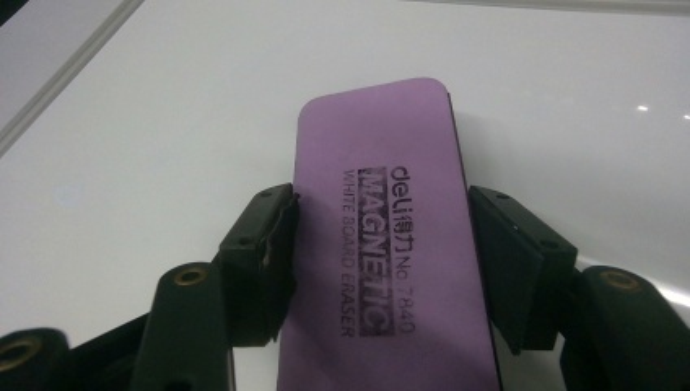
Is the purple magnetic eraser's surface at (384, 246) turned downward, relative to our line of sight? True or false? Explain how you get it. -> Normal (right, down, forward): [-0.24, -0.42, -0.88]
Result: false
